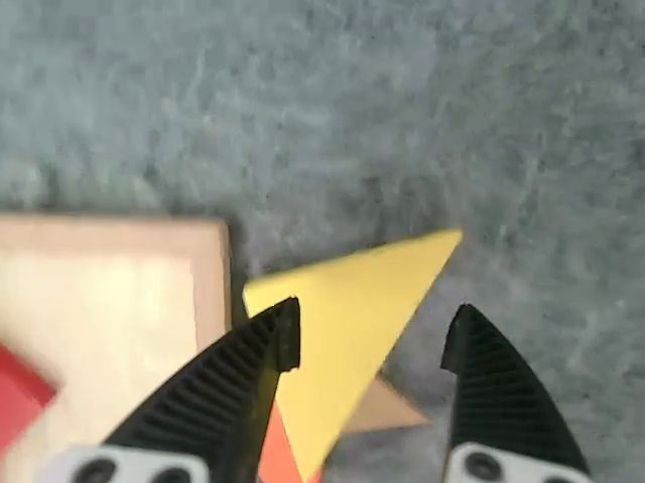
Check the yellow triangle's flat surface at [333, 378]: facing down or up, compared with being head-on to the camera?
down
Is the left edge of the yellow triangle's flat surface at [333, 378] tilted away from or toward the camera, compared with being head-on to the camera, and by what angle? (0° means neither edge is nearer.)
away from the camera by 3°
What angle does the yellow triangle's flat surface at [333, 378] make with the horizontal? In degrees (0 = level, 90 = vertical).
7°
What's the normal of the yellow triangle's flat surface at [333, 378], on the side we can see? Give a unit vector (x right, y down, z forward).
[-0.07, 0.19, -0.98]
